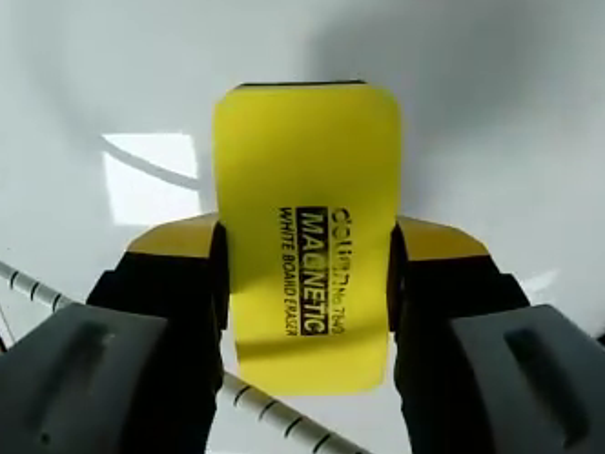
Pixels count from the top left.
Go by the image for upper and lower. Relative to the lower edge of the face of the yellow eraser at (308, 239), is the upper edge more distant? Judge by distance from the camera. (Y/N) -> N
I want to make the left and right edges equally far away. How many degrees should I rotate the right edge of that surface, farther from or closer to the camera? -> 0 degrees
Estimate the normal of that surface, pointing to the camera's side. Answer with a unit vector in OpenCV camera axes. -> x=-0.02, y=0.35, z=-0.94
